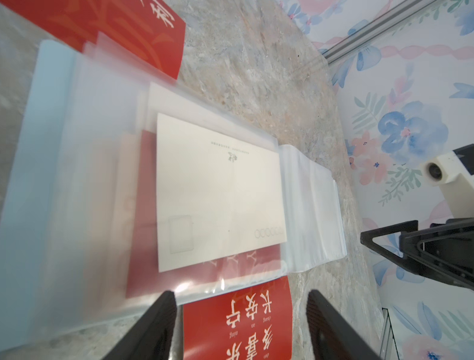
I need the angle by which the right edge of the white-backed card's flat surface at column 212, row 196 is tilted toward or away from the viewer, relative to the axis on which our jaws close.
45° away from the viewer

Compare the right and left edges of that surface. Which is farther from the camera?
the right edge

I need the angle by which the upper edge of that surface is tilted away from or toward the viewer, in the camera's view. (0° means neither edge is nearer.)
13° away from the viewer

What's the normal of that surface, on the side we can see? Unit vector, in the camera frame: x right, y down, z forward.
x=0.69, y=-0.23, z=-0.69

